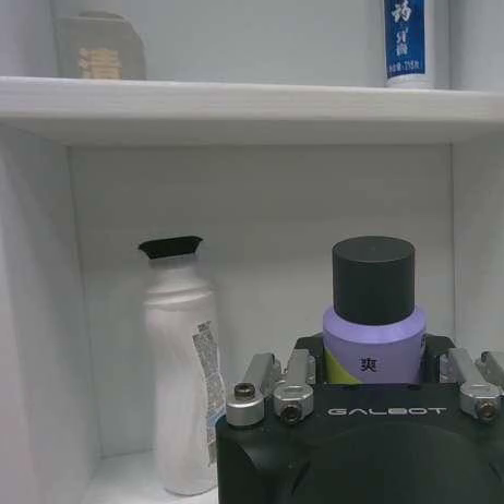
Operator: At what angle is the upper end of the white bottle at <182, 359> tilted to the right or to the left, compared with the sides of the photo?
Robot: Left by 4 deg.
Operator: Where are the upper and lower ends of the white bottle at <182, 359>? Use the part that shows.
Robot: <174, 237> and <191, 494>
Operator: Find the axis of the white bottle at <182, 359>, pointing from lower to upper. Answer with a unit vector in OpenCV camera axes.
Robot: [-0.05, -1.00, -0.03]
